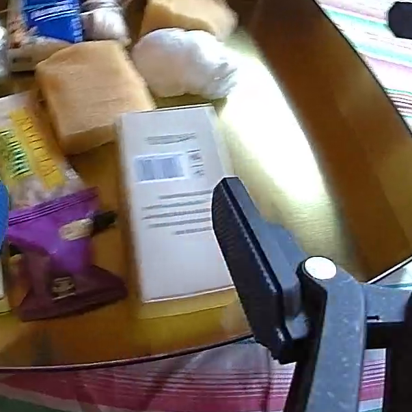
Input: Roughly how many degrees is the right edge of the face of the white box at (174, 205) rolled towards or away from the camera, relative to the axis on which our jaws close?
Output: 1° away
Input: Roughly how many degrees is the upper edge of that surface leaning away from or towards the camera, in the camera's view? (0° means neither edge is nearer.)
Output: 24° away
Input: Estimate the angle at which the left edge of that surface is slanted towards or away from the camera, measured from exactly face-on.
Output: 10° towards
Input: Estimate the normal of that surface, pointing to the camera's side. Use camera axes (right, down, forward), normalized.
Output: [0.22, -0.41, -0.89]
